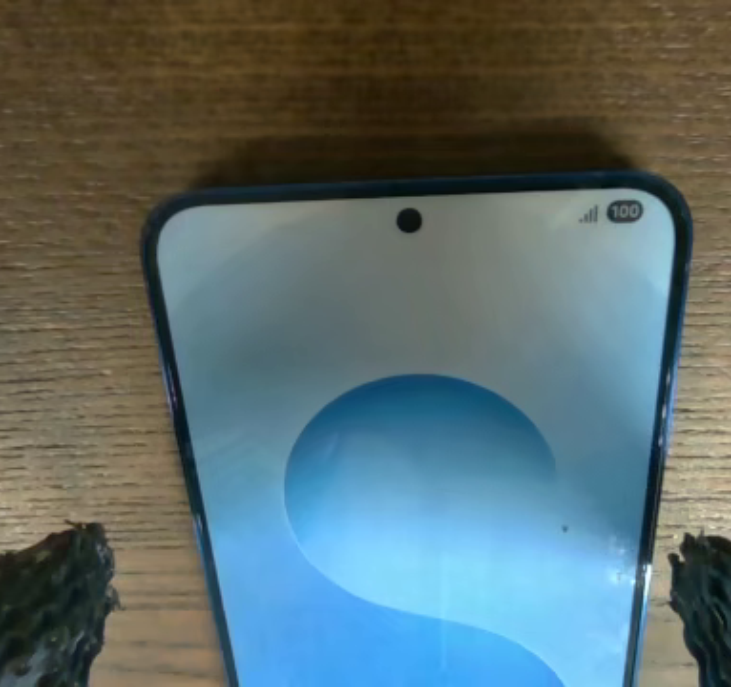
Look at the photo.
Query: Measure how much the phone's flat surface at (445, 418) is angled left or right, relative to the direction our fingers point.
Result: Left by 2 degrees
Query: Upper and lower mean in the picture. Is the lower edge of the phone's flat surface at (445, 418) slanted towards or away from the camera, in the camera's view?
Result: Away from the camera
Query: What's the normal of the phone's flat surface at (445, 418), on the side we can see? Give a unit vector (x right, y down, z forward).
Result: (-0.09, 0.35, -0.93)
